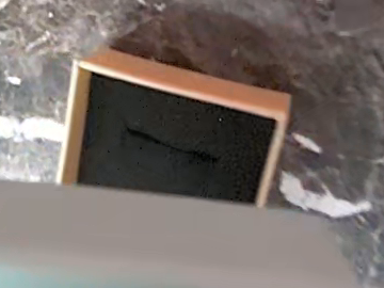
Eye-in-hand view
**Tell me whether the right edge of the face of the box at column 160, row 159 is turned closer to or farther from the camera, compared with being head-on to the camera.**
Closer

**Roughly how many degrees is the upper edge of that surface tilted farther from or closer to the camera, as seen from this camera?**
26 degrees closer

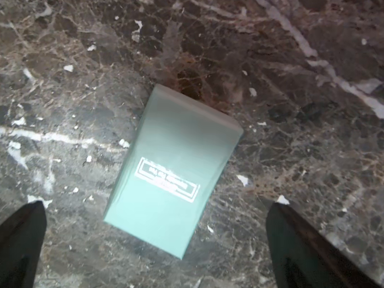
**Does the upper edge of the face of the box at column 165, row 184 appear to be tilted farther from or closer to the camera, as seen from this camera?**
Closer

